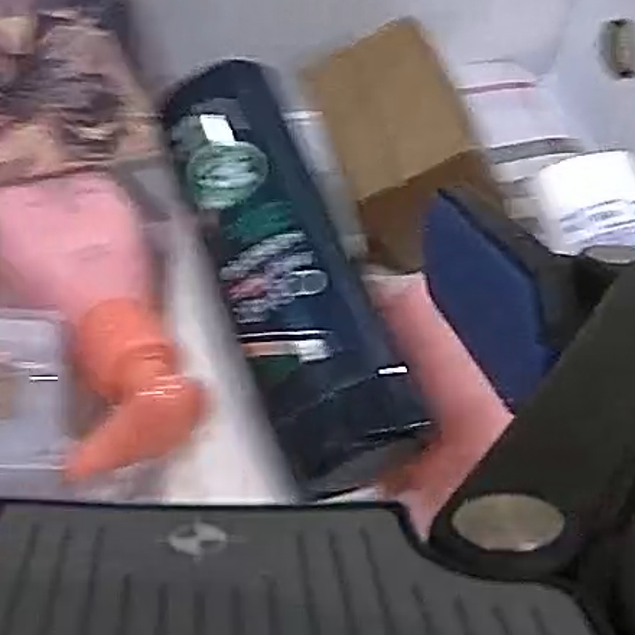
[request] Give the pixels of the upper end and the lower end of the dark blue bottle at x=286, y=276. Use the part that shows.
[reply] x=198, y=70 and x=375, y=479
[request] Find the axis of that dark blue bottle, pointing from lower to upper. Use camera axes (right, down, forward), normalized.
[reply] [-0.37, -0.83, 0.41]
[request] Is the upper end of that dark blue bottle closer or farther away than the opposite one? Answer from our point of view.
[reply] Farther away.
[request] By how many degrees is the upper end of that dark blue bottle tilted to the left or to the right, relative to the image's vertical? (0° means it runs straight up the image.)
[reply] Left by 23°.
